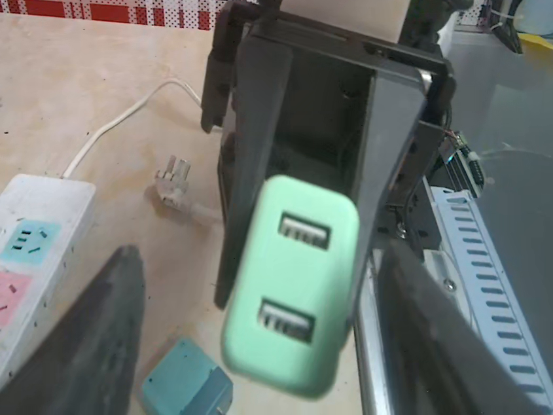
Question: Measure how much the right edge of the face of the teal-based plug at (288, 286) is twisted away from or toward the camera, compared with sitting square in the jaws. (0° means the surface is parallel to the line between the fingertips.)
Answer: 1 degree toward the camera.

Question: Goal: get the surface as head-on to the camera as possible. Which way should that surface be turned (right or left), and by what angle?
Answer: Turn it 3 degrees left.

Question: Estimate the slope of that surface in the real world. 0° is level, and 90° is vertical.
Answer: 33 degrees.

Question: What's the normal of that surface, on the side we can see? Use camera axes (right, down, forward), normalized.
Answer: [0.03, -0.12, -0.99]

